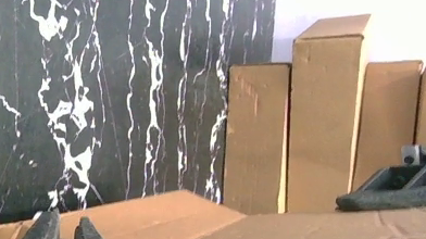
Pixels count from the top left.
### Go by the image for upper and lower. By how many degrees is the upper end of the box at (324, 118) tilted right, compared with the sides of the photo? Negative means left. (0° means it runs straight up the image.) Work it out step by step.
Ends: upper (329, 17); lower (319, 214)
Result: 3

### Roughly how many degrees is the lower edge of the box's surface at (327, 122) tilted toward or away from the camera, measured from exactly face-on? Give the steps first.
Normal (right, down, forward): (-0.20, 0.26, -0.94)
Result: 16 degrees away from the camera

